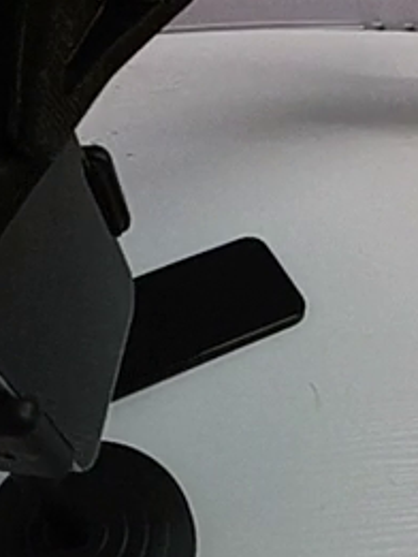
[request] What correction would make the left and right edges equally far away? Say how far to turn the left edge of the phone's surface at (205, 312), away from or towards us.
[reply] Turn it towards us by 5 degrees.
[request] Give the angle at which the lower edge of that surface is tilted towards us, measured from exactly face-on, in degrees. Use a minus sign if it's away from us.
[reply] 37
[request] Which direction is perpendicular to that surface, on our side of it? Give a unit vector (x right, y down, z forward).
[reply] [-0.06, -0.63, -0.77]
